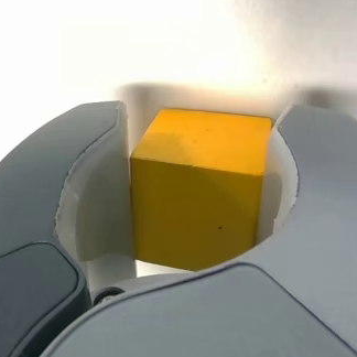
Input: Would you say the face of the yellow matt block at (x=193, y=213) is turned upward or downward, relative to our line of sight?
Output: Downward
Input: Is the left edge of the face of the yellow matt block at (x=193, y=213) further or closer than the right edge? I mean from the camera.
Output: Further
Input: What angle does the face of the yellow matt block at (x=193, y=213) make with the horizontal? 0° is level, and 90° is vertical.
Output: 6 degrees
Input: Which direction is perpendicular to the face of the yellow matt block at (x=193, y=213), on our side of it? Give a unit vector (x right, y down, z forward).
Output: [-0.17, 0.44, -0.88]
